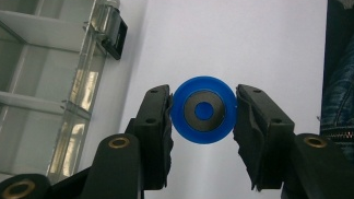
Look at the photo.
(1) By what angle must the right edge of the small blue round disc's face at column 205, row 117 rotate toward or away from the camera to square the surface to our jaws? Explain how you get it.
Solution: Normal (right, down, forward): [-0.04, 0.06, -1.00]
Line between the fingertips: [1.00, 0.00, -0.05]
Result: 0°
